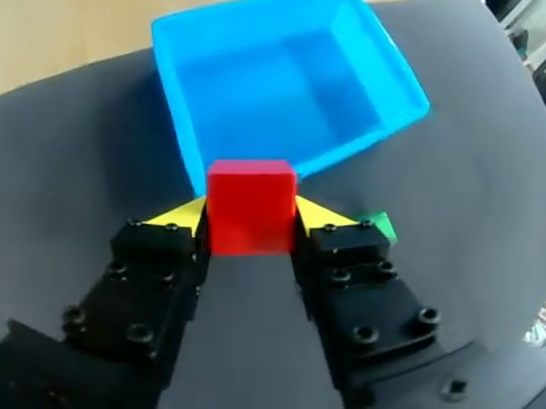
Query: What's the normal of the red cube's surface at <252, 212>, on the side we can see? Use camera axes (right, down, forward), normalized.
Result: (0.13, 0.43, -0.90)
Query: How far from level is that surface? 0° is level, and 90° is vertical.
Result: 31 degrees
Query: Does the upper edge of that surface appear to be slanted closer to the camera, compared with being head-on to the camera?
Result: yes
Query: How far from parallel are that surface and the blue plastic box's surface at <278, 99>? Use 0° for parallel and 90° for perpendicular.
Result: 30 degrees
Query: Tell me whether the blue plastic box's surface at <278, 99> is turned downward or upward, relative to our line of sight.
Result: up
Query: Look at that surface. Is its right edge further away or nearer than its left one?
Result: further away
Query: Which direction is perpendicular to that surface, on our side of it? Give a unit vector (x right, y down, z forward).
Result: (0.22, -0.08, -0.97)
